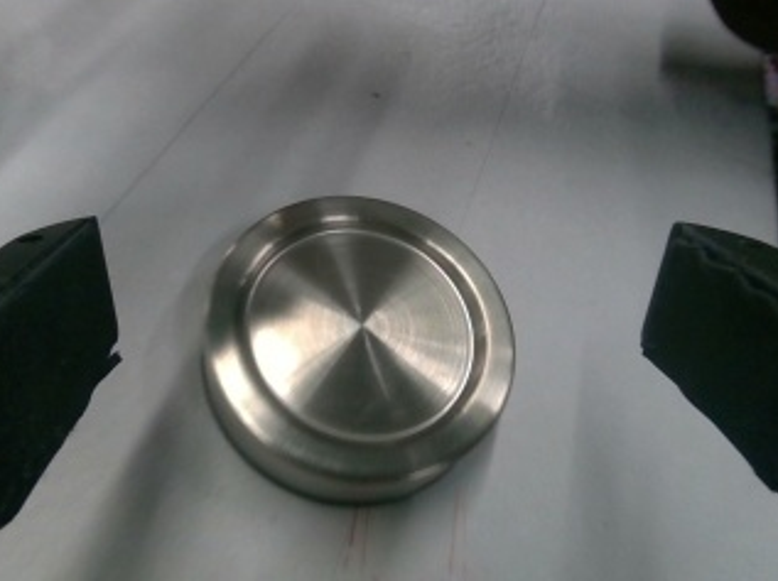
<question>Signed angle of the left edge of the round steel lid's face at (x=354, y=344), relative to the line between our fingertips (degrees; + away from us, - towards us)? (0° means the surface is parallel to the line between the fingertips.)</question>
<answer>-10</answer>
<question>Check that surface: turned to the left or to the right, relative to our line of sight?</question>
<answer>Right</answer>
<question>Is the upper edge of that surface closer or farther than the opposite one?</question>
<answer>Farther</answer>
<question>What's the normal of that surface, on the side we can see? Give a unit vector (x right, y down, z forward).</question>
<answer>(0.24, -0.47, -0.85)</answer>
